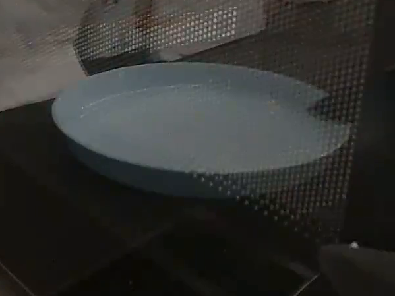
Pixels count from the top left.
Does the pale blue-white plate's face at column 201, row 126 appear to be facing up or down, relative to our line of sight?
Down
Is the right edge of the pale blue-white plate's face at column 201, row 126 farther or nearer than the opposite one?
Nearer
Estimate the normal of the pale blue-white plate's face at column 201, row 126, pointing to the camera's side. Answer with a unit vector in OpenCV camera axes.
(-0.68, 0.19, -0.71)
